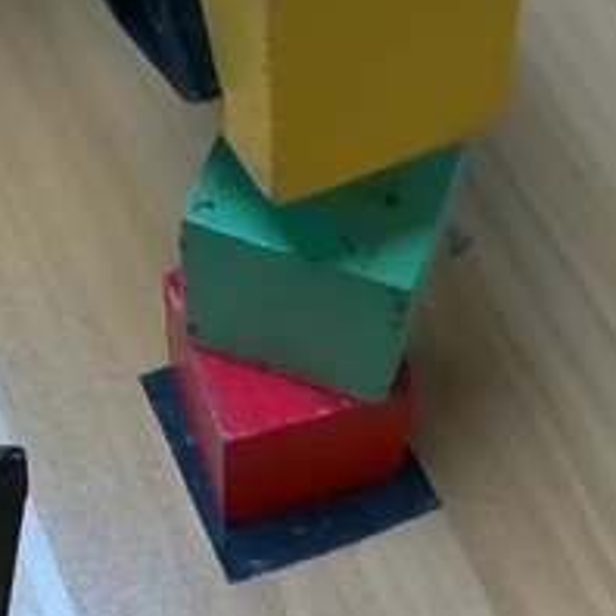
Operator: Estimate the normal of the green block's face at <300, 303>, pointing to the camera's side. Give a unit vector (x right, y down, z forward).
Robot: (-0.32, 0.79, -0.53)
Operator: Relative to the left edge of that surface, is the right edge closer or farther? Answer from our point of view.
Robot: Closer
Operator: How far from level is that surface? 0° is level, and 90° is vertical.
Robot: 90°
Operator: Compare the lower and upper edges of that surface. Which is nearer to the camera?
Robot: The upper edge
